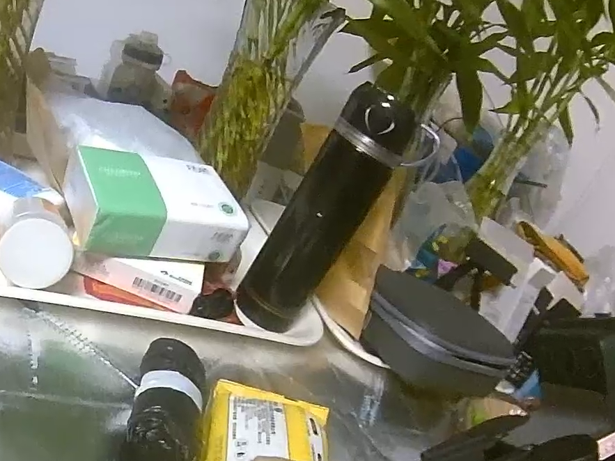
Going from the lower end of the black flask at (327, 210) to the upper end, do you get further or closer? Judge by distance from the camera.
Closer
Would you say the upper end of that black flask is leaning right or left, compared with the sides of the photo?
Right
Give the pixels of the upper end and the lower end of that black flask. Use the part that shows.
(397, 97) and (252, 322)
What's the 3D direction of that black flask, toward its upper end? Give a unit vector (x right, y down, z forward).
(0.54, -0.79, -0.30)
